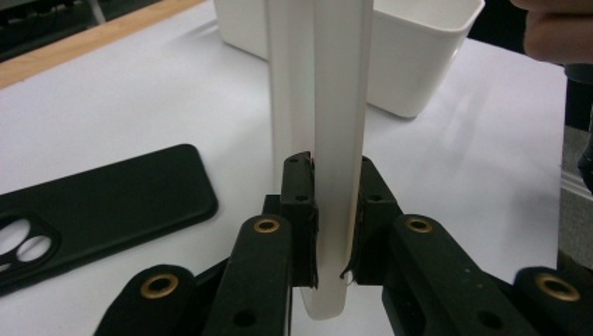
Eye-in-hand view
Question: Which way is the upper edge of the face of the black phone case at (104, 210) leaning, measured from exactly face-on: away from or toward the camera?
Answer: Away

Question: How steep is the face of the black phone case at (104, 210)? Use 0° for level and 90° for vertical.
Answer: 1 degree

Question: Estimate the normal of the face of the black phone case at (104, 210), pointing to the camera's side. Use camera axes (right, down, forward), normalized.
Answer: x=0.06, y=-0.65, z=-0.76

